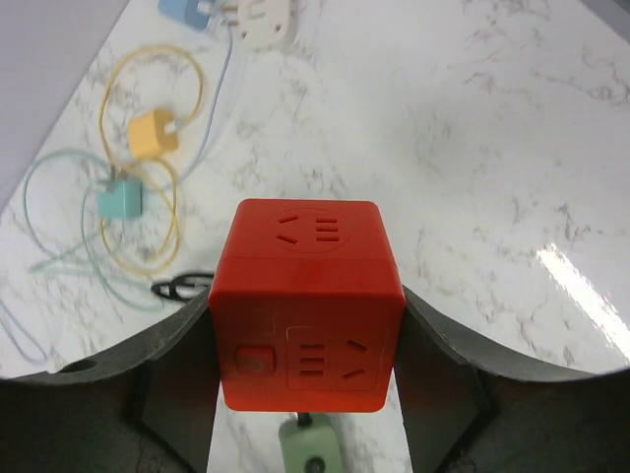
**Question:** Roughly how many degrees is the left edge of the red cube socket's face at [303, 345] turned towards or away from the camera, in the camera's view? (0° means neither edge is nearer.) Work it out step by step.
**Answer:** Normal (right, down, forward): x=0.01, y=0.49, z=-0.87
Result: 1 degree away.

